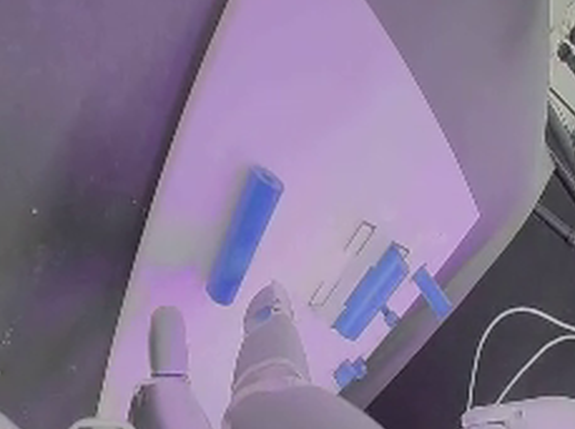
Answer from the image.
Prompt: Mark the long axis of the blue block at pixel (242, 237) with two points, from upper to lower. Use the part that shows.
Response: (270, 172) and (216, 301)

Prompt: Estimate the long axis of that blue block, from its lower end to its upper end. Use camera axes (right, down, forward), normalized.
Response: [0.48, -0.81, -0.33]

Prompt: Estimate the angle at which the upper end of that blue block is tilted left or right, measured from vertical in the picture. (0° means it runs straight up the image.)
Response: right by 23 degrees

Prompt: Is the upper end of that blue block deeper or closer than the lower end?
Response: closer

